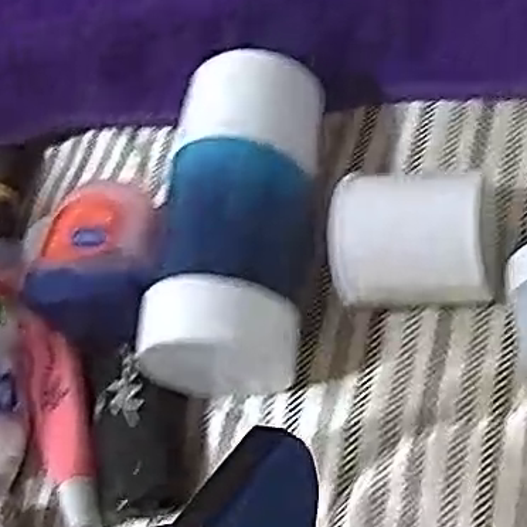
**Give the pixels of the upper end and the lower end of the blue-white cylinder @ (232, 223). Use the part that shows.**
(264, 51) and (213, 398)

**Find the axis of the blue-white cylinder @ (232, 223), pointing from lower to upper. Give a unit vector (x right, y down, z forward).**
x=0.12, y=-0.91, z=0.41

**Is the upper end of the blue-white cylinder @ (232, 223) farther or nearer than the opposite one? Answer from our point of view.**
Farther

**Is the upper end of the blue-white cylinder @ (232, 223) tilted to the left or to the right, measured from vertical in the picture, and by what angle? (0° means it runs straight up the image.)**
8 deg right

